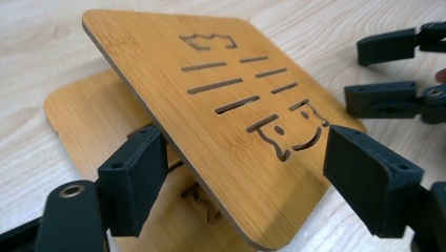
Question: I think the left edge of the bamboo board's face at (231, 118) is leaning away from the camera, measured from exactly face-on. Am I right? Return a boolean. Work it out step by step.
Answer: Normal (right, down, forward): [0.38, -0.58, -0.72]
Result: false

